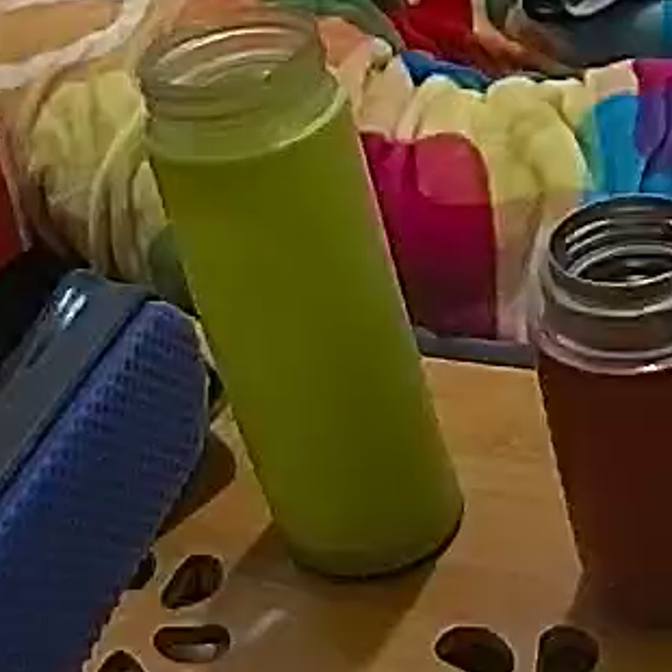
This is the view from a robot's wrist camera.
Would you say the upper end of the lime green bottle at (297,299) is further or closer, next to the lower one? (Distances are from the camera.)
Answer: closer
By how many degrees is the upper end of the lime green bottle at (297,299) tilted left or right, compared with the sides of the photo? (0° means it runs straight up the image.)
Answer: left by 17 degrees
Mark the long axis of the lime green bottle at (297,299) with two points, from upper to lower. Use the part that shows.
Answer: (223,20) and (388,572)
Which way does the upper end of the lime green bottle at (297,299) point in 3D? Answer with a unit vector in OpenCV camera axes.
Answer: (-0.22, -0.80, -0.56)
